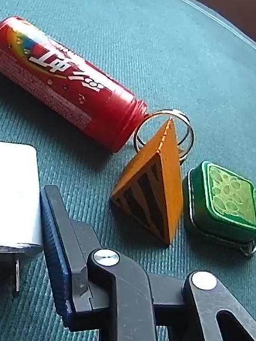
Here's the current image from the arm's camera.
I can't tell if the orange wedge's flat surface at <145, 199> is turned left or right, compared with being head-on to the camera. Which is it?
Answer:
left
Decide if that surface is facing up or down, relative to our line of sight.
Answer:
down
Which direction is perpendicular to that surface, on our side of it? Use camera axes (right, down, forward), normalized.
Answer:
(-0.32, 0.61, -0.73)
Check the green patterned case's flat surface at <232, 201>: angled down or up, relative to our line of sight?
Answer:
up
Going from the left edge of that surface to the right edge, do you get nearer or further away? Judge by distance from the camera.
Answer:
further away
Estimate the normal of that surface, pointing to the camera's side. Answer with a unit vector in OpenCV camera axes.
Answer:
(0.49, -0.55, -0.68)
